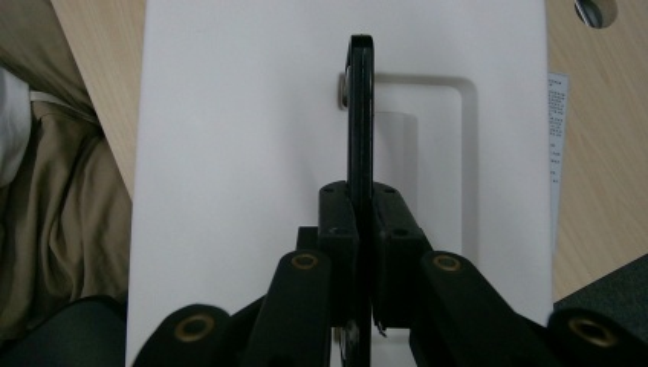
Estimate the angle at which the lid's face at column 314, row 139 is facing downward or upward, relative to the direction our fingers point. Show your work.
Normal (right, down, forward): [-0.01, 0.00, -1.00]
Fingers: [-0.01, -0.31, 0.95]
Result: upward by 18 degrees
